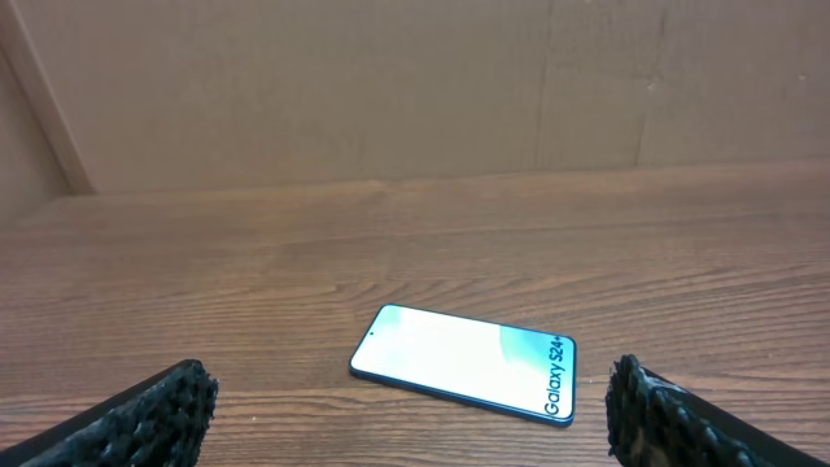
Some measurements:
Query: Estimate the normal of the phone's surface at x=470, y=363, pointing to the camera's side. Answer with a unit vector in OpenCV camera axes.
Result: [-0.06, -0.84, -0.54]
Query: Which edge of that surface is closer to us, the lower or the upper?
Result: Lower
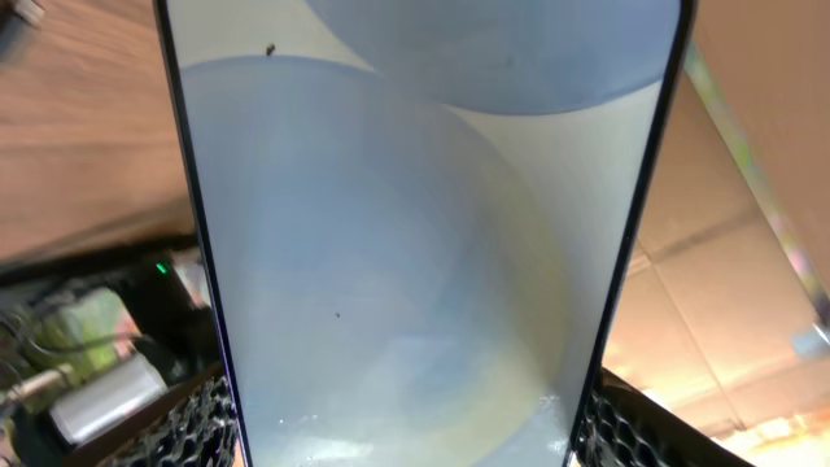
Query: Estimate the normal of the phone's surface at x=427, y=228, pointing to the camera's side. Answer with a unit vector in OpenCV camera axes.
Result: [-0.03, 0.36, -0.93]
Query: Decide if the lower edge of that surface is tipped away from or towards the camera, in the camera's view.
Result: Away
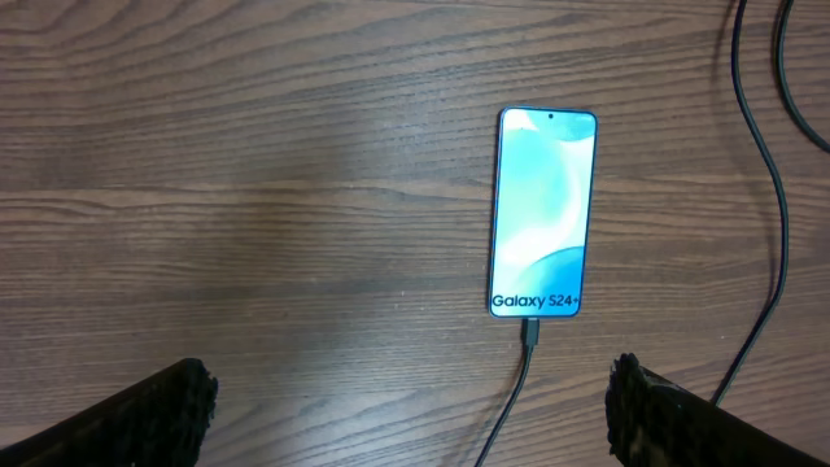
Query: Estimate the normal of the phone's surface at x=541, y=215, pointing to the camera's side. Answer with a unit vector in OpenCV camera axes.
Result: [0.13, 0.14, -0.98]
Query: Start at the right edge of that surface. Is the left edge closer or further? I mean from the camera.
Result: Closer
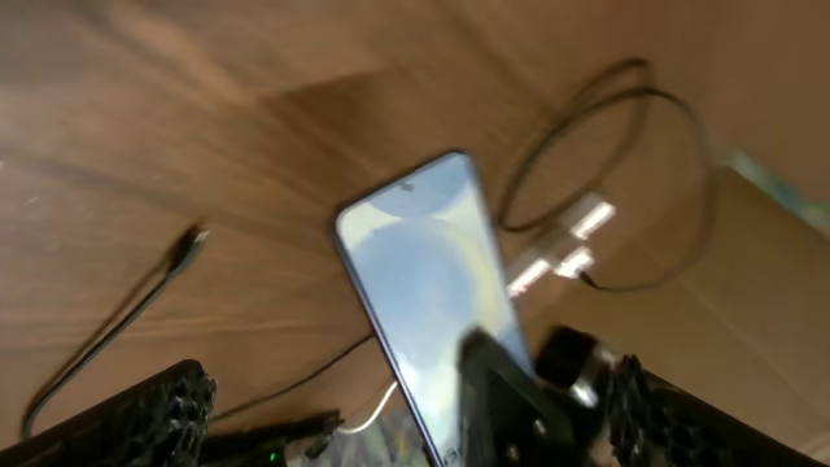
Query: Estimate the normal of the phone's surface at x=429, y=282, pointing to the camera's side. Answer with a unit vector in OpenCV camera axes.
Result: [0.49, 0.15, -0.86]
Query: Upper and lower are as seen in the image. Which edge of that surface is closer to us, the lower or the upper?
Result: Upper
